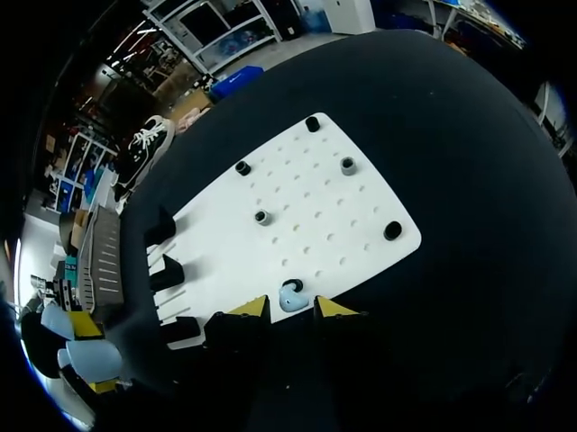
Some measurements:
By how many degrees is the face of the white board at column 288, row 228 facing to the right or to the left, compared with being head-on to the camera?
left by 22 deg
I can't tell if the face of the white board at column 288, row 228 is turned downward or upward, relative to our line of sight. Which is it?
up
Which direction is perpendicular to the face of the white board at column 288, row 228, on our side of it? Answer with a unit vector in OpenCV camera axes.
[-0.37, -0.29, -0.88]
